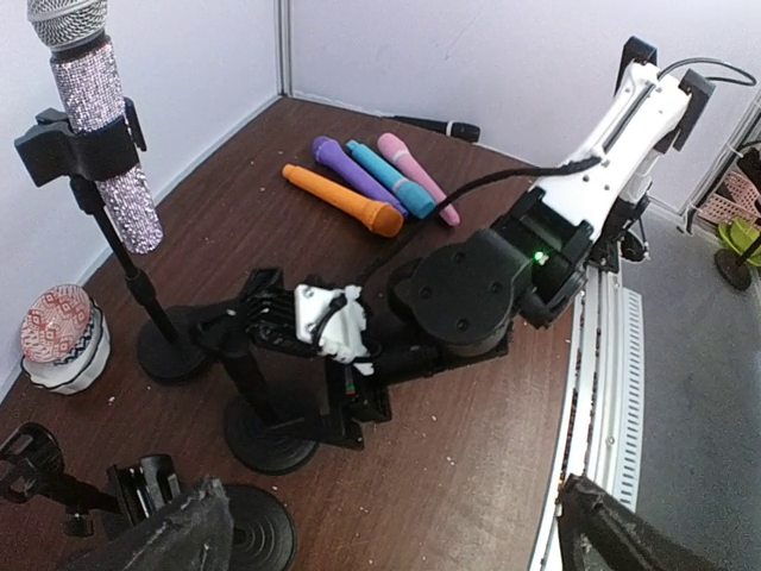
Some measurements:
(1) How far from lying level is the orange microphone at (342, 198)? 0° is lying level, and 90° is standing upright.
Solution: 4°
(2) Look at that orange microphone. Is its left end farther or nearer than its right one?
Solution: farther
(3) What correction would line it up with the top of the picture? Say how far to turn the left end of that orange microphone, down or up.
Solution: turn it down by 27°
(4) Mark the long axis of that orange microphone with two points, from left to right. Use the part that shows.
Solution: (283, 168) and (401, 229)
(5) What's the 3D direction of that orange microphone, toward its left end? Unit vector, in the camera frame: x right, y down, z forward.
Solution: (-0.79, -0.49, 0.38)
